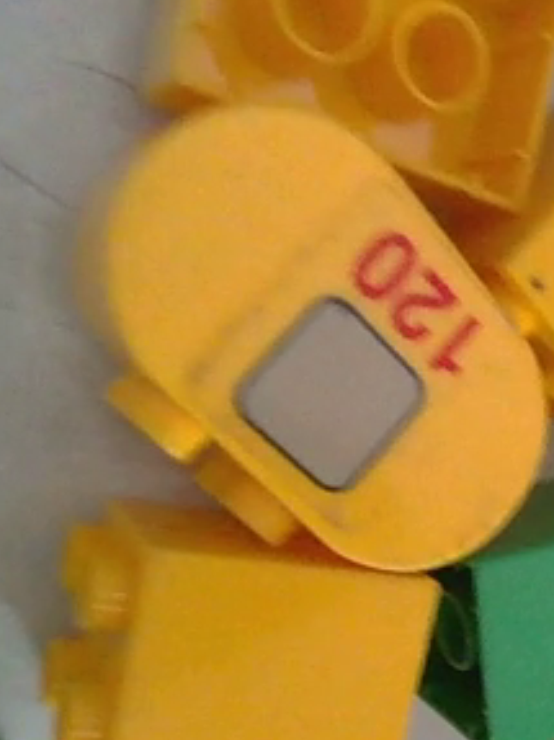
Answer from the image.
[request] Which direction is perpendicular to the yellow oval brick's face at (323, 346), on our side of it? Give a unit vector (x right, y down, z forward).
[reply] (0.27, 0.09, -0.96)
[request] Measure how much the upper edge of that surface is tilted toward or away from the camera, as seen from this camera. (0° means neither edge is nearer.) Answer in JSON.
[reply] {"direction": "toward", "degrees": 4}
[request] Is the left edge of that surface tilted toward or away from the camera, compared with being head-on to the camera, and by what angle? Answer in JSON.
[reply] {"direction": "toward", "degrees": 18}
